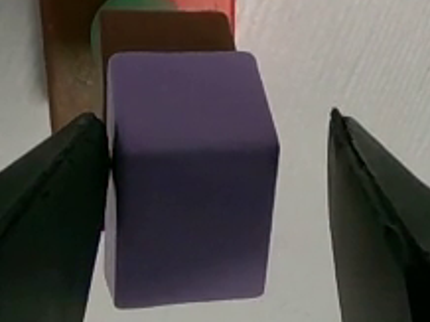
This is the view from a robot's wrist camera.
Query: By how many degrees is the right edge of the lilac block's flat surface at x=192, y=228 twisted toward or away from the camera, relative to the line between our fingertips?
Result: 12° away from the camera
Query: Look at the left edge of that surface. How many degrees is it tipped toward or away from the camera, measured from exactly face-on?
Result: 10° toward the camera
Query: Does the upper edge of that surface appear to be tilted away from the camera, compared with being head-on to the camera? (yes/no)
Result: no
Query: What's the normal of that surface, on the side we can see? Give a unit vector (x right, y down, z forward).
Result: x=0.16, y=0.49, z=-0.86
